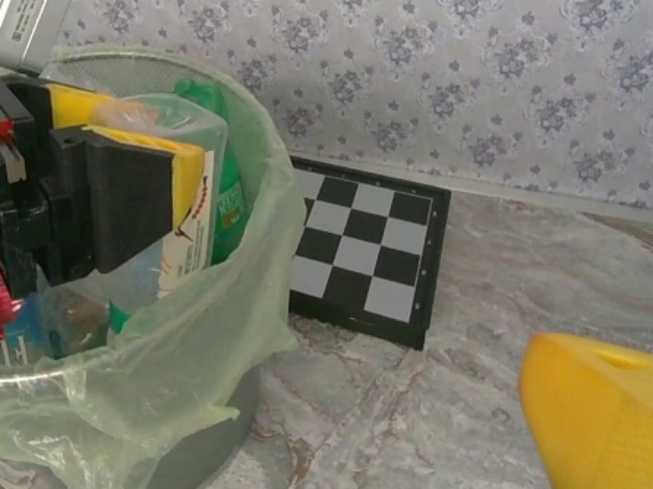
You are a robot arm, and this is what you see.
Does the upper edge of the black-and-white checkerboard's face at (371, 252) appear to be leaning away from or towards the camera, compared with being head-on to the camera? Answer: Away
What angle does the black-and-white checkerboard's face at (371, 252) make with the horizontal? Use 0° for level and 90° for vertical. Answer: 0°
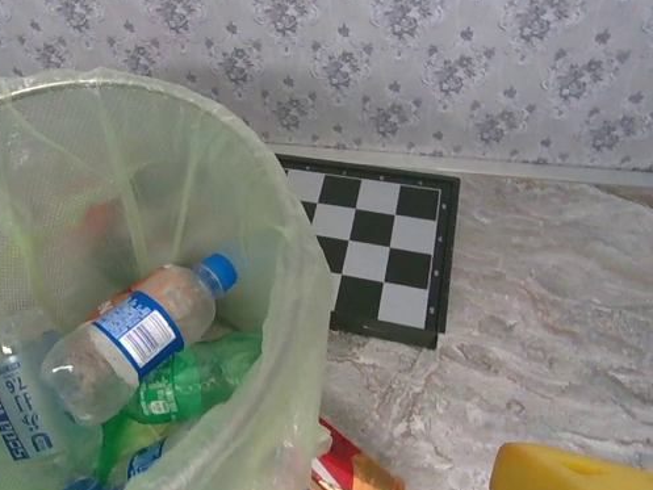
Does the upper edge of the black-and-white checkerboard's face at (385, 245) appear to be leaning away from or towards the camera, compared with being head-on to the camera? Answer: Away
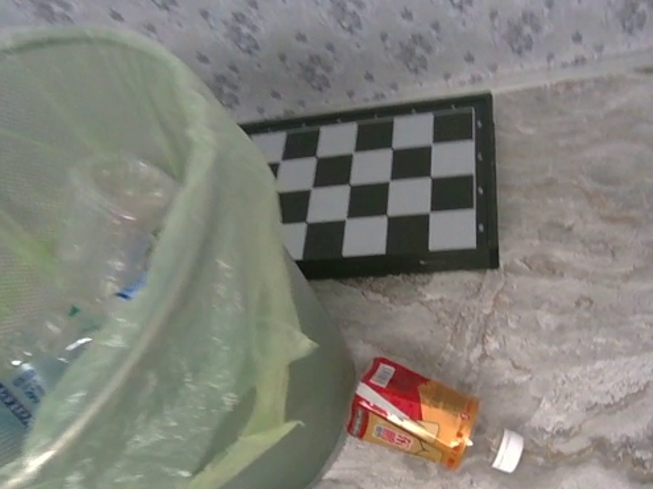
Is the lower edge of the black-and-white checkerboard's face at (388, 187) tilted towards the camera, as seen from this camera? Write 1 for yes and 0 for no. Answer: 1
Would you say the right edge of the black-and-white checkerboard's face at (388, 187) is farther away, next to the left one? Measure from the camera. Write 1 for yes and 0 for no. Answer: 0
